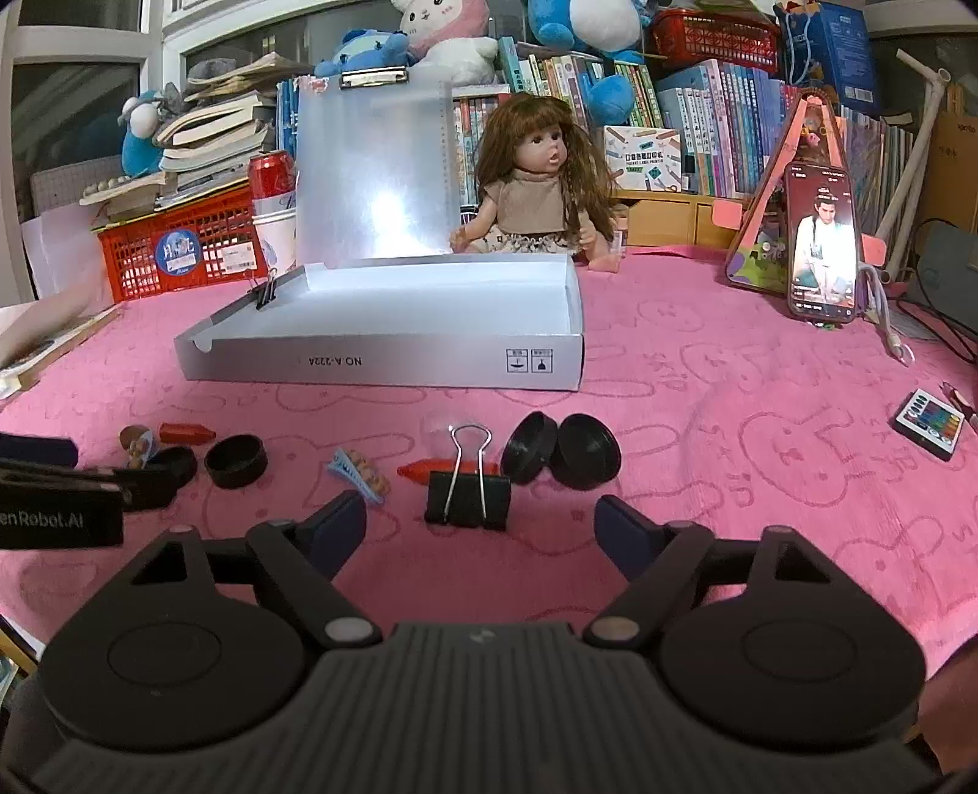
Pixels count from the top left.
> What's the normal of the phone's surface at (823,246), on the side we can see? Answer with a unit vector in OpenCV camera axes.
x=-0.46, y=0.04, z=-0.88
